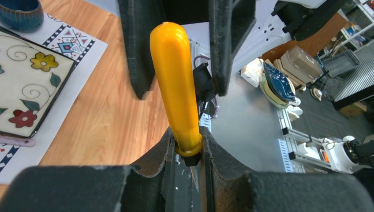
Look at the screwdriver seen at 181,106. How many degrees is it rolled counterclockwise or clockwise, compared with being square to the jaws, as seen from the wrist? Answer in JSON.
{"direction": "CCW", "degrees": 7}
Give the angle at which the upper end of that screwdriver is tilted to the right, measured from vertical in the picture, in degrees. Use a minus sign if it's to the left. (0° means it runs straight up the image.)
-11
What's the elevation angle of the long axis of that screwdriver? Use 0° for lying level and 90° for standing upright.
51°.
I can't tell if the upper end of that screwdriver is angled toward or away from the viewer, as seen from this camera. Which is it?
Toward.
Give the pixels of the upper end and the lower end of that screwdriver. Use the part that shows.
164,22 and 197,190
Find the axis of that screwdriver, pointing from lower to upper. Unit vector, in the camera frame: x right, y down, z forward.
[-0.12, -0.72, -0.68]
